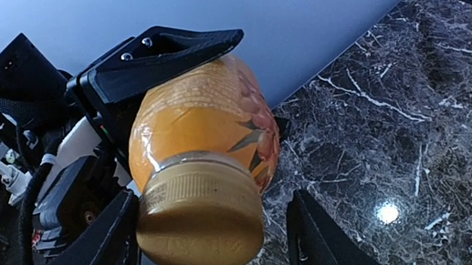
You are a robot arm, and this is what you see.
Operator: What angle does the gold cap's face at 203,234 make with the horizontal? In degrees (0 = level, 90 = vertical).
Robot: 69 degrees
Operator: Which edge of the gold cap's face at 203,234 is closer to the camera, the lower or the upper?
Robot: the upper edge
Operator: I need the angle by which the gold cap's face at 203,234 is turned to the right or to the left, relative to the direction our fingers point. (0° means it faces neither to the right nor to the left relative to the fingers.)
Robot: 2 degrees to the left
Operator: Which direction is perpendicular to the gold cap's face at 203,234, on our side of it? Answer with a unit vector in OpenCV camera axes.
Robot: [0.02, 0.37, -0.93]
